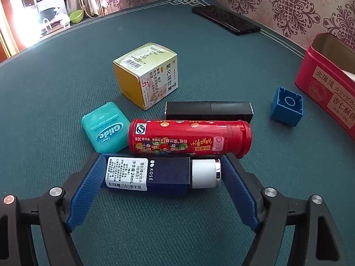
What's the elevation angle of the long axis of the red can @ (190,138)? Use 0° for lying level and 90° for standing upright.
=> 0 deg
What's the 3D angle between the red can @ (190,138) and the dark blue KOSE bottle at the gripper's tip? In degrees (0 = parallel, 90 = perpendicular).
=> 2 deg
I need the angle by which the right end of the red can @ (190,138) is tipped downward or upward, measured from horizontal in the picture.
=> 0 deg
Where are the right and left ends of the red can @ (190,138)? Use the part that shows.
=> (251,136) and (128,137)
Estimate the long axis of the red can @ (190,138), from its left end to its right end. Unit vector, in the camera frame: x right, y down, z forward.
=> (1.00, 0.01, 0.00)
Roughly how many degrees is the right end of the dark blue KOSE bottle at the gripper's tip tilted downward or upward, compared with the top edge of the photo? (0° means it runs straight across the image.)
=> 3 deg downward
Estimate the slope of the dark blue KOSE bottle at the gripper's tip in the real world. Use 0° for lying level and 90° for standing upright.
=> 1 deg
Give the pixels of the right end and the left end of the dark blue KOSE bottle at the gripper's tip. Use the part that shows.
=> (220,176) and (101,170)
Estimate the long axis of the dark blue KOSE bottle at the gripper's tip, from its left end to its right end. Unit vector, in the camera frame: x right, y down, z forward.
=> (1.00, 0.01, -0.03)
